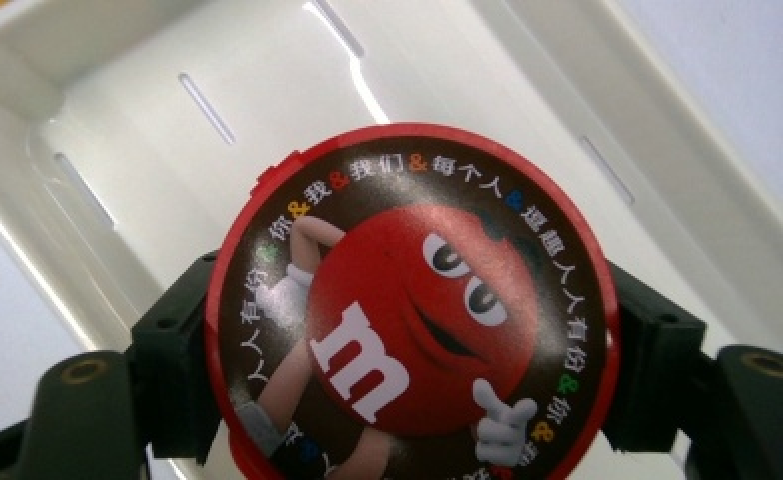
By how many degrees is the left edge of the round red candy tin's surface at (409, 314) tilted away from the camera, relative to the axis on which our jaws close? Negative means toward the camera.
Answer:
2
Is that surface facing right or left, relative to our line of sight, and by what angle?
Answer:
Right by 5°
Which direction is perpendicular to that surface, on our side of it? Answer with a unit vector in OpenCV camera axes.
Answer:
x=0.05, y=-0.09, z=-0.99
